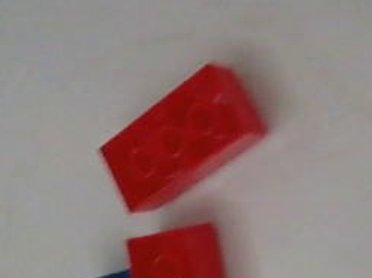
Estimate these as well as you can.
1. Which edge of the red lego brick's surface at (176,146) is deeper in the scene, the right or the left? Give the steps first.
Normal (right, down, forward): (-0.55, -0.06, -0.84)
Result: Left.
